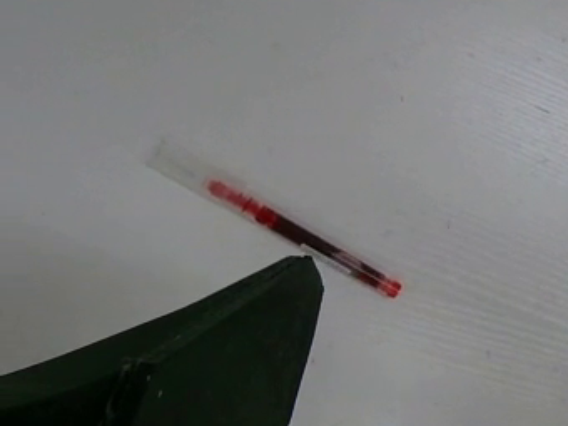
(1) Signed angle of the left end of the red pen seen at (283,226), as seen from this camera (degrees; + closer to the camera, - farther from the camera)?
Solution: -4
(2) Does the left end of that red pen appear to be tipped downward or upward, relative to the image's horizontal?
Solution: up
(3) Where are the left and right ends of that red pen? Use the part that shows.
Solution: (155,152) and (399,292)
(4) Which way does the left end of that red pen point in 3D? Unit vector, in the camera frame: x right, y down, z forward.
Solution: [-0.85, -0.53, 0.07]
